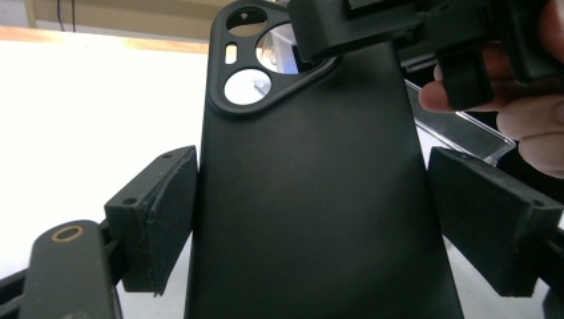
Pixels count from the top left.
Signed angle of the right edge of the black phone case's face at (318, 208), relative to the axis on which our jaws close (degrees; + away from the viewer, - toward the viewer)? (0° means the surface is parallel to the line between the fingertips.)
-3

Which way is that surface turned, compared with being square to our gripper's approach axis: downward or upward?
Up

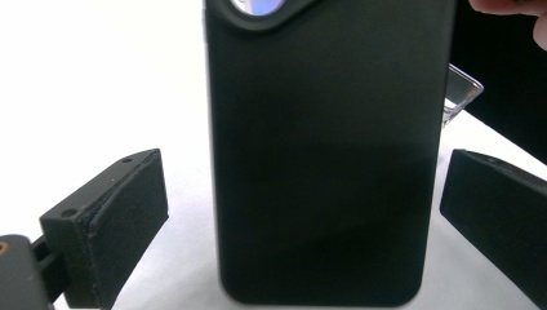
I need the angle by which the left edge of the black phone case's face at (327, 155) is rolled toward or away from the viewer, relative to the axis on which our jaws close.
Toward by 2°

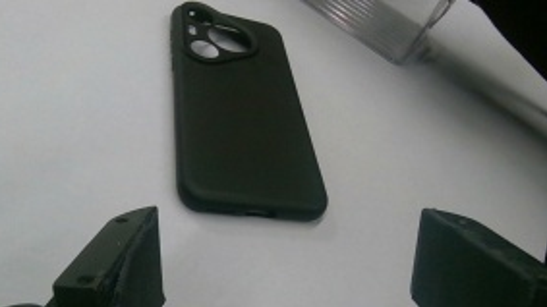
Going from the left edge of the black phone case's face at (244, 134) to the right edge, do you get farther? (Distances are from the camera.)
Yes

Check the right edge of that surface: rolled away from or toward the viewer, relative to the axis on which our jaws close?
Away

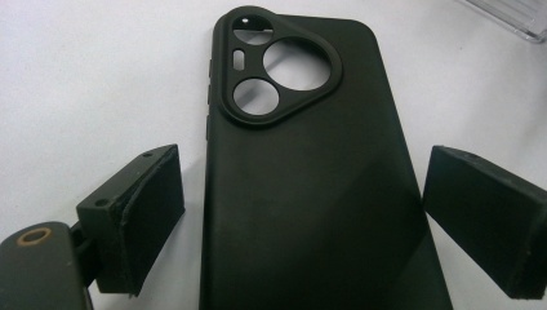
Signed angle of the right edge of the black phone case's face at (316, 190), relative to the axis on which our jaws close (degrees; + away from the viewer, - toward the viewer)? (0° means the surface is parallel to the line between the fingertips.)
7

